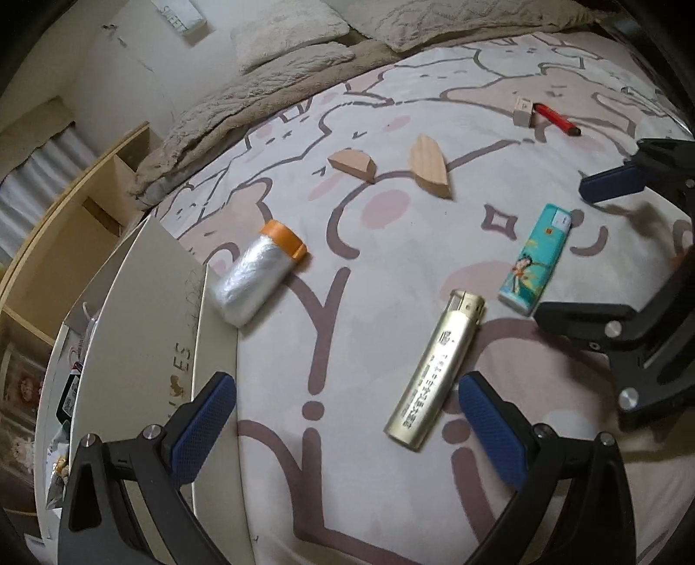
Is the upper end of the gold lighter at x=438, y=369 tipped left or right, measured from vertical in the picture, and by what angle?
Right by 24°.
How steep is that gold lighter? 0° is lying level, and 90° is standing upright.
3°.
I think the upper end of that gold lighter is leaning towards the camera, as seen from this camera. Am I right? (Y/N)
N
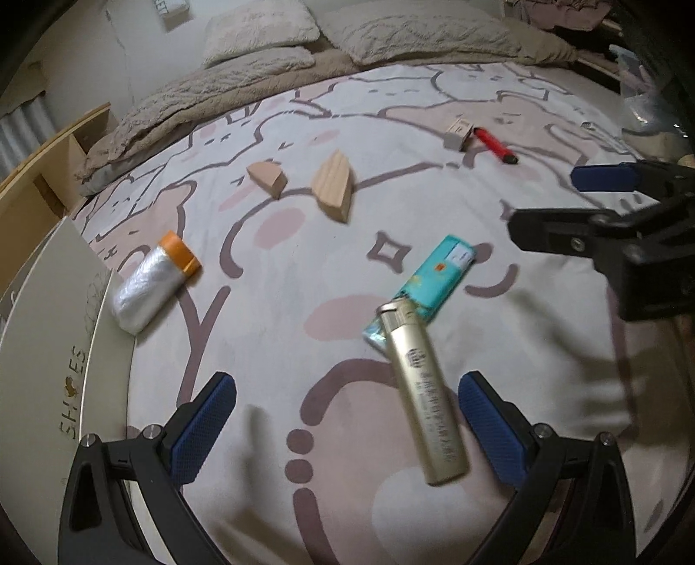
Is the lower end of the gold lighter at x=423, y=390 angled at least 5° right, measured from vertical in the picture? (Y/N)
Y
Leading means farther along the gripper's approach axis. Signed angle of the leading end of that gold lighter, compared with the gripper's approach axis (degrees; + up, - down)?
47
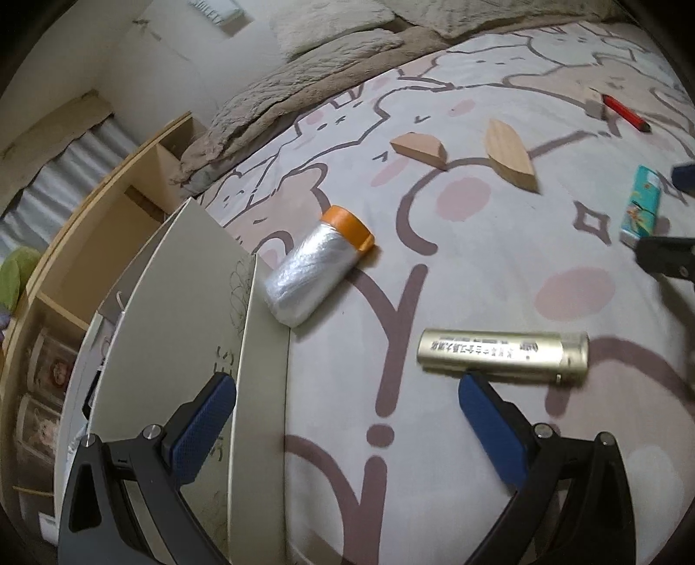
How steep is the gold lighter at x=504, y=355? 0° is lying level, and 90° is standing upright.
0°.
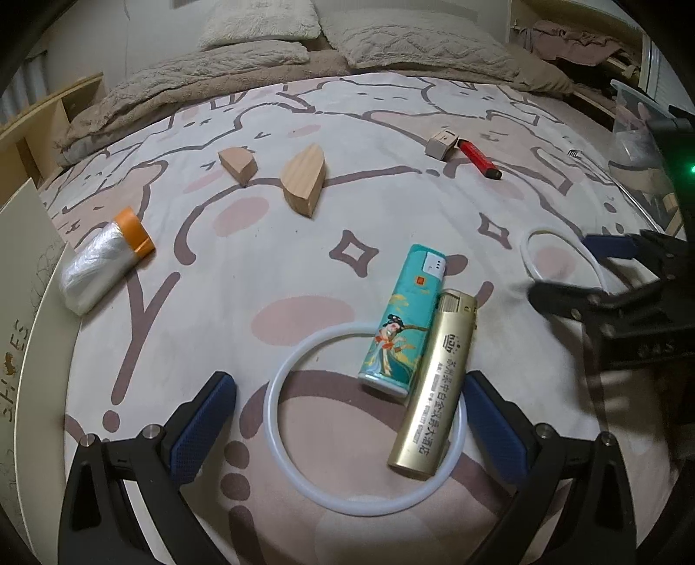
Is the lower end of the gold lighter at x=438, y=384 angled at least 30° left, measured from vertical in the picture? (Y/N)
N
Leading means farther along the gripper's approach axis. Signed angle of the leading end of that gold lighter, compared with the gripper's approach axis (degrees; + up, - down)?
42
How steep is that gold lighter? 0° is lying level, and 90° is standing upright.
2°.
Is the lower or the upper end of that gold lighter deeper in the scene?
The upper end.
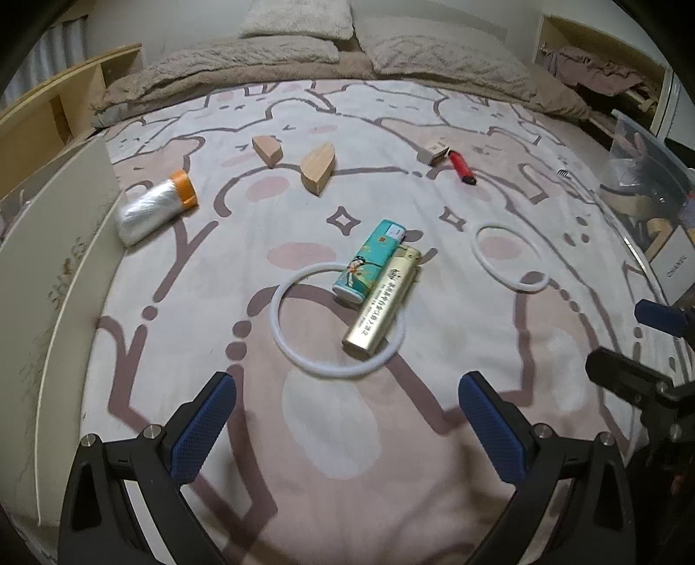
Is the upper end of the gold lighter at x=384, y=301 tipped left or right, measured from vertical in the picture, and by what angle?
Right by 29°.
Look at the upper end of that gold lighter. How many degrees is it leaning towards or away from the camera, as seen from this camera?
Away from the camera by 35°.
